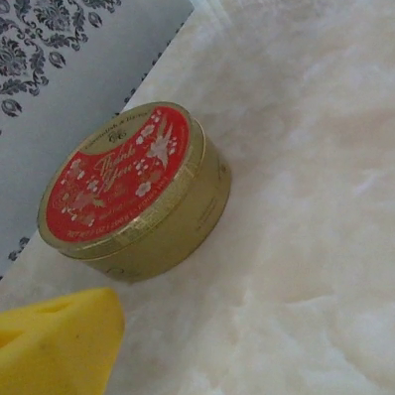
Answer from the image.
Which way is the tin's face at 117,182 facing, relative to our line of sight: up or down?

up

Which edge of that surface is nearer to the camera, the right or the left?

right

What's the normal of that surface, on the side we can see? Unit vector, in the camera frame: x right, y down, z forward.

(-0.53, -0.54, -0.65)

